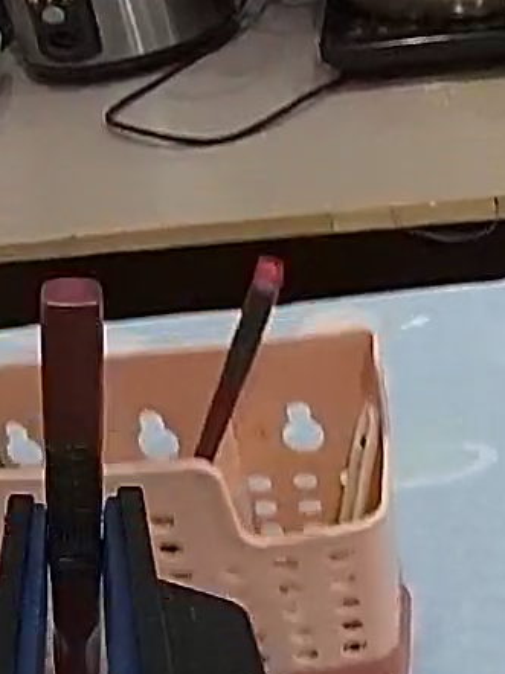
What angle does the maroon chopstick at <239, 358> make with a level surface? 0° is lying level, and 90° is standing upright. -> 63 degrees
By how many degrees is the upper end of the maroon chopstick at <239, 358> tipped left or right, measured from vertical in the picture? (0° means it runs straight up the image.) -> right by 20 degrees
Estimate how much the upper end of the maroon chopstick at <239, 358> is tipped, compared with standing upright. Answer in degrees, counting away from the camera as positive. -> -14
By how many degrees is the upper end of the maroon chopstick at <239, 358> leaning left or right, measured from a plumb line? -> right by 24 degrees
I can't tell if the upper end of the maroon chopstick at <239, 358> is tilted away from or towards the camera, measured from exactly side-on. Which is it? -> towards the camera
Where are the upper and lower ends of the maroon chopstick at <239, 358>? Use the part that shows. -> <275, 256> and <202, 460>
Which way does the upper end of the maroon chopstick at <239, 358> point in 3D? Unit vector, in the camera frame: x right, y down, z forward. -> (0.25, -0.70, -0.67)
